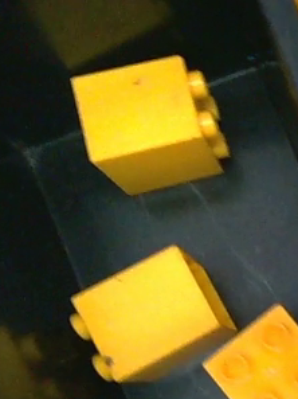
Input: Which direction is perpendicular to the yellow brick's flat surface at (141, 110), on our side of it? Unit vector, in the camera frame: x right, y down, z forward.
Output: (-0.34, -0.32, -0.88)
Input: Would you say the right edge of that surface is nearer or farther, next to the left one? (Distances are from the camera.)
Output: nearer
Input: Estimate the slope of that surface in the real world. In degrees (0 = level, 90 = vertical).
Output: 2 degrees
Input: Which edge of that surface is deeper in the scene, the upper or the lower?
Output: upper
